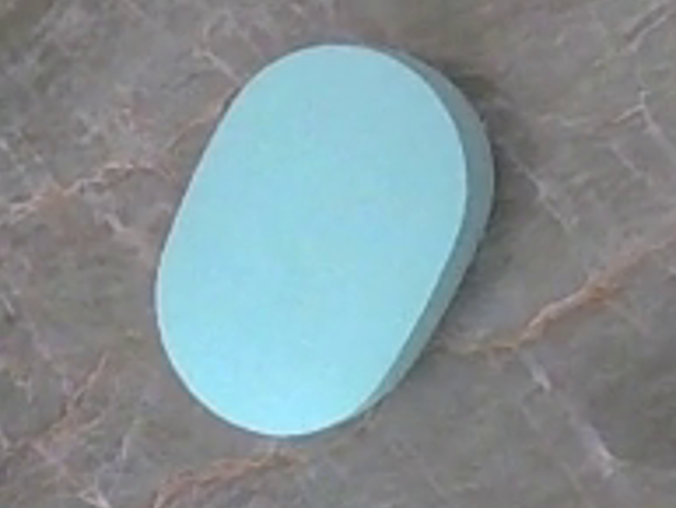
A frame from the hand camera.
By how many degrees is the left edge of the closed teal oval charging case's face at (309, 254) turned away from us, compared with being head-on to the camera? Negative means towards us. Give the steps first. Normal (right, down, forward): x=-0.35, y=0.09, z=-0.93
Result: 21
